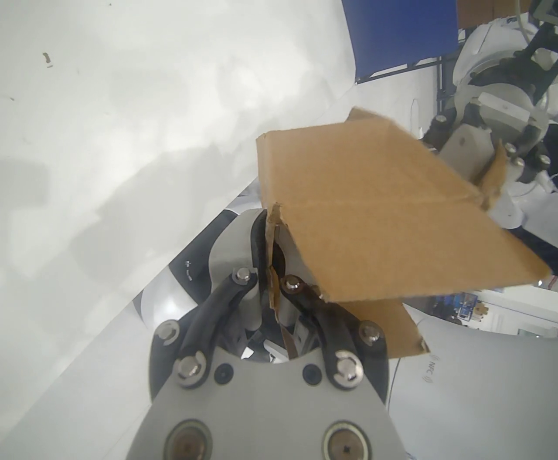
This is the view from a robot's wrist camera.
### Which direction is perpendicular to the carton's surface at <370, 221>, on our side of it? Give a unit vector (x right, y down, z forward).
x=-0.03, y=-0.53, z=-0.85

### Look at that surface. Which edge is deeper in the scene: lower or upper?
Upper.

